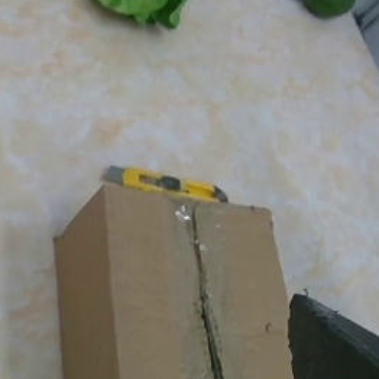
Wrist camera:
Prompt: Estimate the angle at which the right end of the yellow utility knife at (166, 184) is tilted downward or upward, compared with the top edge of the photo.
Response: Down by 11 degrees.

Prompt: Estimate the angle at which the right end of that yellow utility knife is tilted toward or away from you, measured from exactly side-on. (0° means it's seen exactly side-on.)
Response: Away by 30 degrees.

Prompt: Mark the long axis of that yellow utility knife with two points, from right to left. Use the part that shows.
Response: (229, 196) and (105, 172)

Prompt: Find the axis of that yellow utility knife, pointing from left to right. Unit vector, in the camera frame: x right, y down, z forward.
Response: (0.83, 0.16, 0.54)

